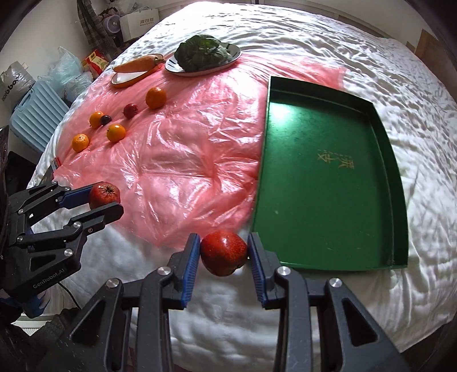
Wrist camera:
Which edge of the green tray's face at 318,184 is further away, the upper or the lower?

Upper.

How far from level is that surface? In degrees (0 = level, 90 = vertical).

2°.

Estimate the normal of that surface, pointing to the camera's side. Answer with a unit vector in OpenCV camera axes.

x=-0.09, y=-0.41, z=-0.91

